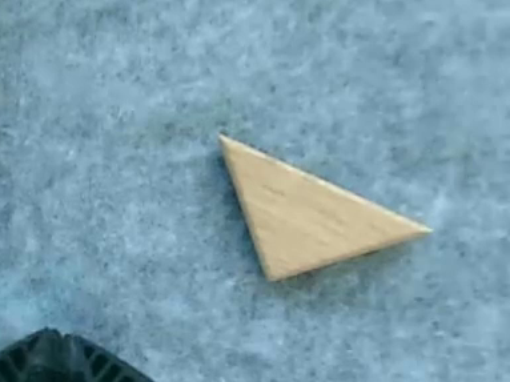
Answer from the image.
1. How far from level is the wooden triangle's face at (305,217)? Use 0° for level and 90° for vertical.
4°
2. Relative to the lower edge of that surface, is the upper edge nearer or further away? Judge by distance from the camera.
further away
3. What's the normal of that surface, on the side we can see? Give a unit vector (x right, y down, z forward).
(0.02, -0.20, -0.98)
